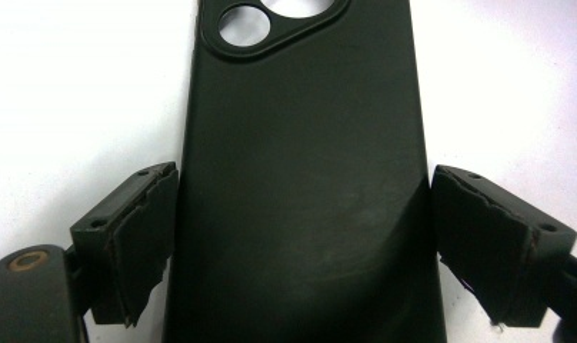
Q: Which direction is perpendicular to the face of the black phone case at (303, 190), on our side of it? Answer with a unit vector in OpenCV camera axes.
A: x=0.05, y=-0.22, z=-0.97
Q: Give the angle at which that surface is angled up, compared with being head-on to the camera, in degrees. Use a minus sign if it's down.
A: 9
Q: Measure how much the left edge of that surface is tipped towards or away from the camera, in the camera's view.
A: towards the camera by 6 degrees
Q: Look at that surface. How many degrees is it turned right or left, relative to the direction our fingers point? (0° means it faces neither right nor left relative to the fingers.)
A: 0 degrees
